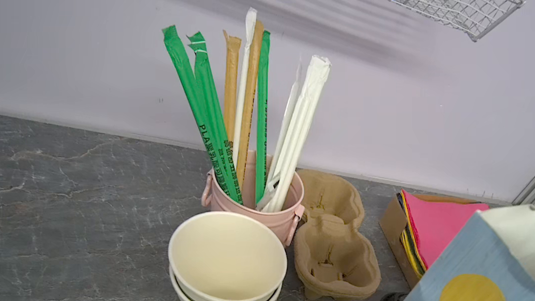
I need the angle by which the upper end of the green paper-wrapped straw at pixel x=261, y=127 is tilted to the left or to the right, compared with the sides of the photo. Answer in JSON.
{"direction": "right", "degrees": 1}
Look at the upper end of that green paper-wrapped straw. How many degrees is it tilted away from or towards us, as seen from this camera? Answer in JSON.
{"direction": "away", "degrees": 3}
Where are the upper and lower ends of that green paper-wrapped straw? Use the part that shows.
x=263, y=30 and x=260, y=208
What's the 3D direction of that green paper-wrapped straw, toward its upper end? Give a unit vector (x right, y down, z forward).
[0.06, -1.00, 0.00]
